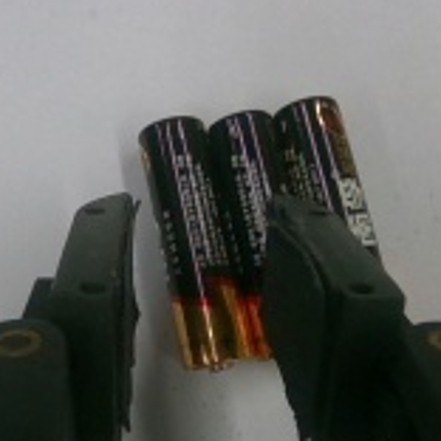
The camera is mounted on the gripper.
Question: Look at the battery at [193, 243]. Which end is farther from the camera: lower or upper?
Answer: Upper

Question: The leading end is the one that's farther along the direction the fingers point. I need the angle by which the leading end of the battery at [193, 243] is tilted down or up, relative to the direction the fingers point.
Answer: Up by 61 degrees

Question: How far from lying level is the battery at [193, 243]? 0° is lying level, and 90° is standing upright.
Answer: 2 degrees

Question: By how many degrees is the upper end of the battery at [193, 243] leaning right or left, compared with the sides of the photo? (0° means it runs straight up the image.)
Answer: Left by 11 degrees

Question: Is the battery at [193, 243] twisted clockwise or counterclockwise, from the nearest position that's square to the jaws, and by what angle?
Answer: Counterclockwise by 12 degrees

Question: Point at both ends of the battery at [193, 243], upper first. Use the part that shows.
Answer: [167, 118] and [218, 369]

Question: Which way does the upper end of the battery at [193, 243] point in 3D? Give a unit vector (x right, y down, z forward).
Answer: x=-0.20, y=-0.96, z=0.18

